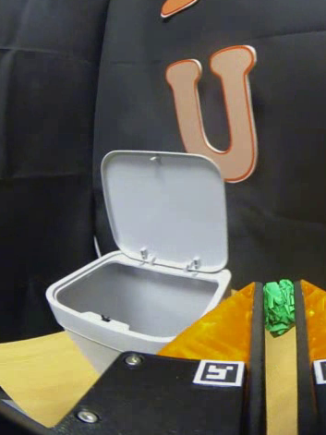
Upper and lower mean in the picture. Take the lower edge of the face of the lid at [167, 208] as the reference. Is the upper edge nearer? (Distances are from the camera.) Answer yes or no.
yes
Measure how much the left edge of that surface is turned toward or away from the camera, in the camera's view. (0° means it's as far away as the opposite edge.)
away from the camera by 26°
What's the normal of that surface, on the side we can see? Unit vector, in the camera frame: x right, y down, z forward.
(-0.42, 0.34, -0.84)
